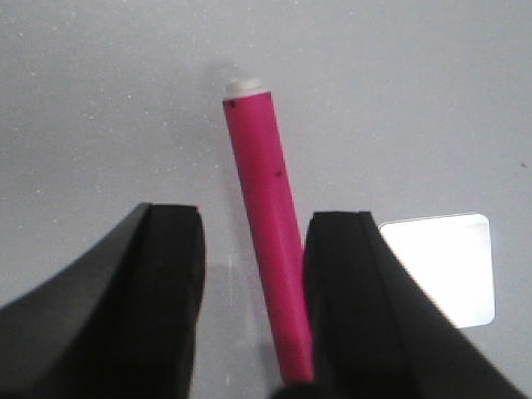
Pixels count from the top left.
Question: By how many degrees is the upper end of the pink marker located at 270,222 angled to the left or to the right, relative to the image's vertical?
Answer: 10 degrees to the left

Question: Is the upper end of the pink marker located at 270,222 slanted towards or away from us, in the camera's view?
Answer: Towards us

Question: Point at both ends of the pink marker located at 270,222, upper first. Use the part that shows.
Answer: 245,79 and 299,382

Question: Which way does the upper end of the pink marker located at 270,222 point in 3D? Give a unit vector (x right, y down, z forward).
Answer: [-0.17, -0.96, -0.23]

